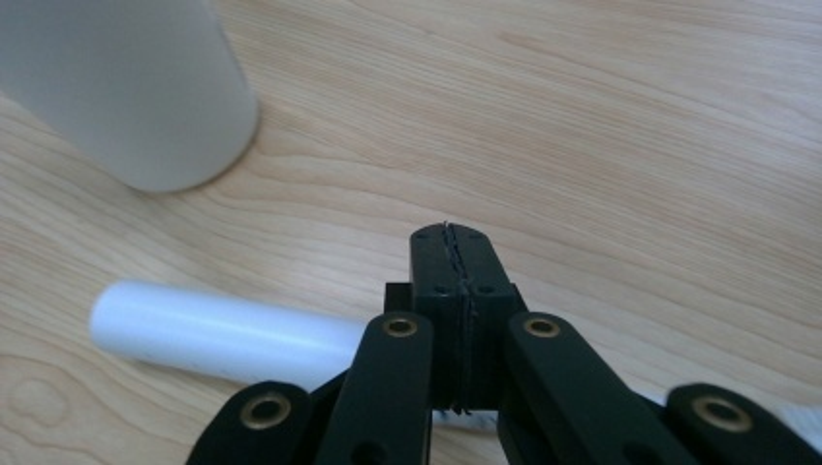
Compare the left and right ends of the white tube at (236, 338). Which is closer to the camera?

the right end

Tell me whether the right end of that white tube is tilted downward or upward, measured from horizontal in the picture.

downward

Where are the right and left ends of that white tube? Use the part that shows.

(357, 361) and (92, 311)

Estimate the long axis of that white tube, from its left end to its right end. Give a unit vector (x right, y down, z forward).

[0.98, 0.13, -0.15]

